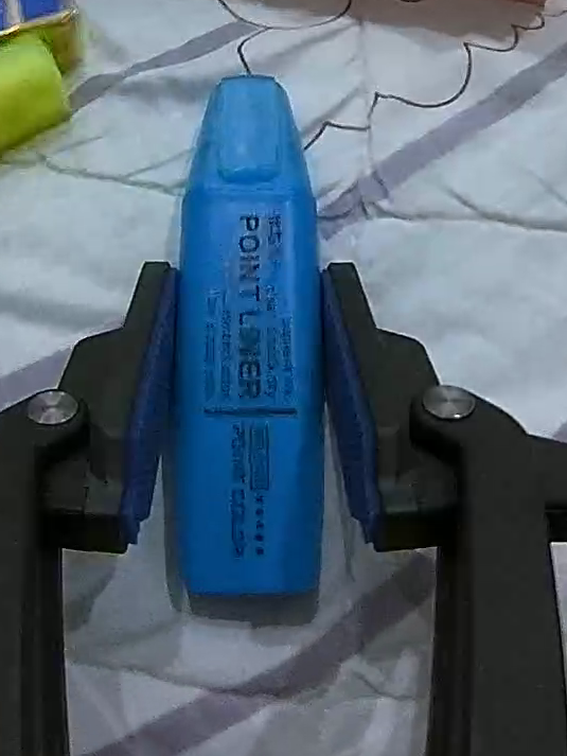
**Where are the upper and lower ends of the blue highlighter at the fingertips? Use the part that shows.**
(254, 76) and (236, 622)

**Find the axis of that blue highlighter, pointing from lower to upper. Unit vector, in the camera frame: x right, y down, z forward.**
x=0.01, y=-0.98, z=0.22

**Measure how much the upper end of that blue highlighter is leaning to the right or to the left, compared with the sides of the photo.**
2° right

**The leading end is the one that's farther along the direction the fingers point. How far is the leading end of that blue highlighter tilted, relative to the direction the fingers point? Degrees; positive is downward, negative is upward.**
-40

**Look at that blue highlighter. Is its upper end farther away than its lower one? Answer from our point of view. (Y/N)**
Y

